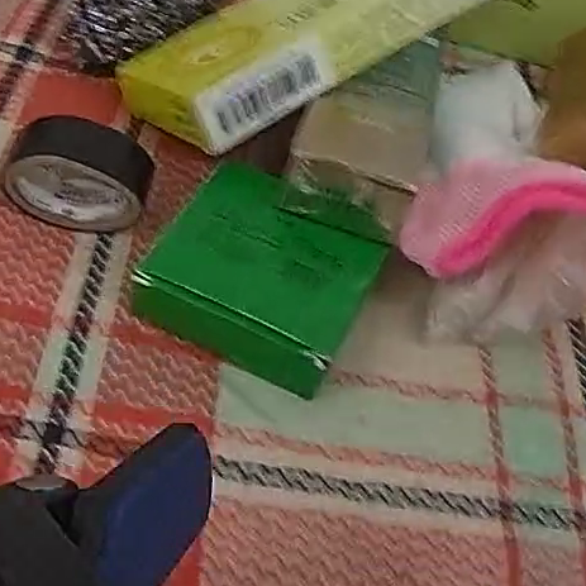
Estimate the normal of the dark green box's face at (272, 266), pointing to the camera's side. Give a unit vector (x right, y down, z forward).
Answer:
(0.19, -0.66, -0.72)
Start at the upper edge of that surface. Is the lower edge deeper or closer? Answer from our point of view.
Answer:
Closer.
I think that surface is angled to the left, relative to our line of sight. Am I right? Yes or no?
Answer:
No.
